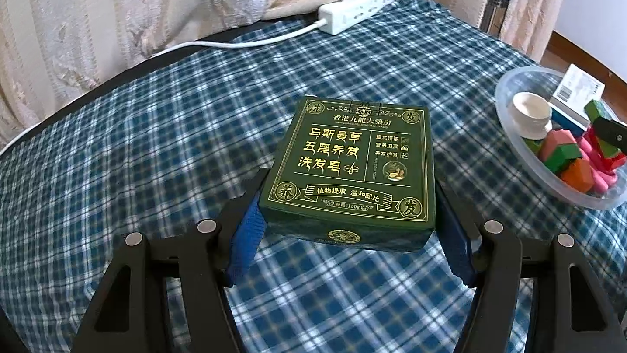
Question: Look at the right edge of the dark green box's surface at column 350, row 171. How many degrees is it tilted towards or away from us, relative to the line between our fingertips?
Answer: towards by 1°

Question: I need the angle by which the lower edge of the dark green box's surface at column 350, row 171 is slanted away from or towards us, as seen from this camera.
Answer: towards by 33°

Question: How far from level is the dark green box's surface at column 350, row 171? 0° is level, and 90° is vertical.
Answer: 2°

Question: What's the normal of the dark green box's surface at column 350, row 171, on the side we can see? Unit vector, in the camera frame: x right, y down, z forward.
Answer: x=-0.11, y=-0.53, z=-0.84

